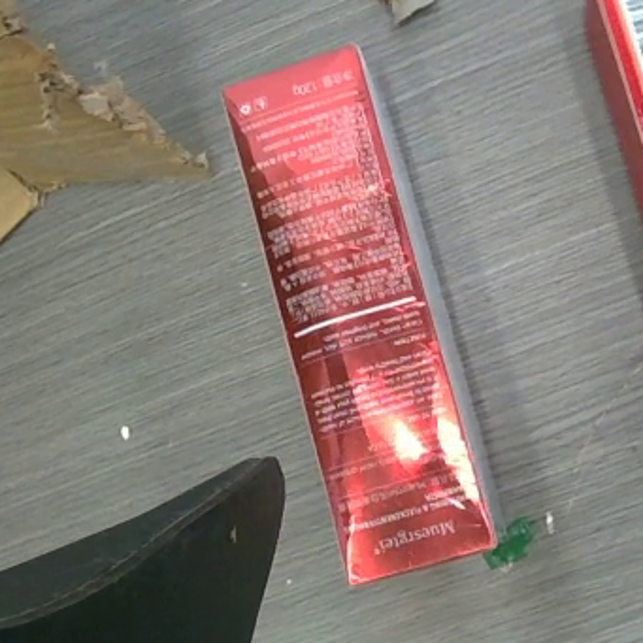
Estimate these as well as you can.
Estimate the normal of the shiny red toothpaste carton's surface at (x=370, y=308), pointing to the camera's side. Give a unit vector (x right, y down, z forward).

[-0.31, -0.18, -0.93]

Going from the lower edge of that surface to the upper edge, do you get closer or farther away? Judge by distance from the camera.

farther away

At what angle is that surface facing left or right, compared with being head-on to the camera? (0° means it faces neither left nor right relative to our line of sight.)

left by 15 deg

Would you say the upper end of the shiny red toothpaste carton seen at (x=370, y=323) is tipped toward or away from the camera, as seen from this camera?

away

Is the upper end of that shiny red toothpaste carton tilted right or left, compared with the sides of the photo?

left

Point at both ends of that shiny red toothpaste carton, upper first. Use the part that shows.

(x=300, y=57) and (x=436, y=565)

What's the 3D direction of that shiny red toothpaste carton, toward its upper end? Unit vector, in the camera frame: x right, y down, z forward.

[-0.23, -0.94, 0.26]

